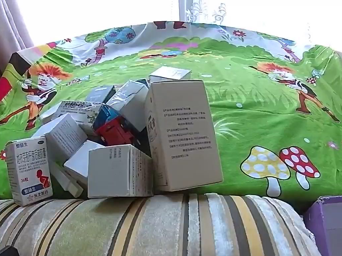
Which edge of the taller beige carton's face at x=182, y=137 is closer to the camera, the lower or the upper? lower
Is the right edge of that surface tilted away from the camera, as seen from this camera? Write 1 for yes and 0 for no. 1
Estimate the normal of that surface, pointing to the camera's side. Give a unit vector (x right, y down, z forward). (0.25, -0.27, -0.93)
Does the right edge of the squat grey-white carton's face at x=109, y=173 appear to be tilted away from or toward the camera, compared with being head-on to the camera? toward
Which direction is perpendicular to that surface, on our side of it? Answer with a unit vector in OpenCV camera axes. (-0.21, -0.30, -0.93)
